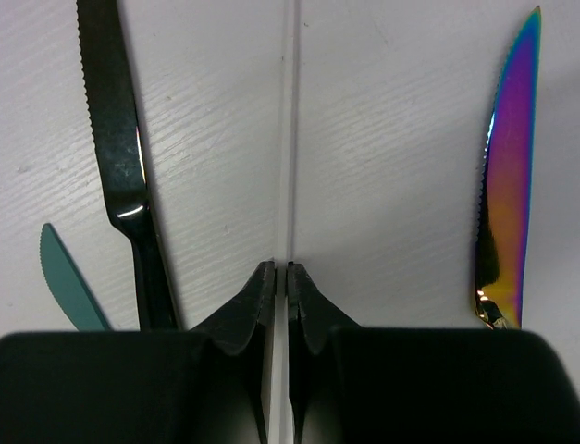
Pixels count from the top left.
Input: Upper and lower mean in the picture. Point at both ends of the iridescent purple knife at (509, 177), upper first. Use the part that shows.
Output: (526, 9) and (493, 328)
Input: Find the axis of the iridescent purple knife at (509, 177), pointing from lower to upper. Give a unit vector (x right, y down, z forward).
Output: x=0.02, y=-0.99, z=-0.14
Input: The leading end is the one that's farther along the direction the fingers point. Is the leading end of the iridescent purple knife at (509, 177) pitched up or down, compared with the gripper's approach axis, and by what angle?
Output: 49° up
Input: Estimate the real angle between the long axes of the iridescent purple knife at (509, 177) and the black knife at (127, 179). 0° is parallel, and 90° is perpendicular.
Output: 11°
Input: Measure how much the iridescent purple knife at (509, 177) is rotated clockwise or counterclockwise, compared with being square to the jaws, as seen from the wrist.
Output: 2° clockwise
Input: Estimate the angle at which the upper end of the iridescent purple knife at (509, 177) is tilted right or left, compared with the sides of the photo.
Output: 6° right
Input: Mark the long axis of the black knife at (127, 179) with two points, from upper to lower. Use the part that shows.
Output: (87, 0) and (162, 333)
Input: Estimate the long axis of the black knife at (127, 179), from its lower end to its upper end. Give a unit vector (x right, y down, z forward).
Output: x=-0.17, y=-0.97, z=-0.15
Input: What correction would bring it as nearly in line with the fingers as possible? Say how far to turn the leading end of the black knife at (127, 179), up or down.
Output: turn it 49° down
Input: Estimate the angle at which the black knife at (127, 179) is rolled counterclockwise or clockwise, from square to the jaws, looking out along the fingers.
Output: 12° counterclockwise
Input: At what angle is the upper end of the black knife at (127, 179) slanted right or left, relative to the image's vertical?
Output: 13° left
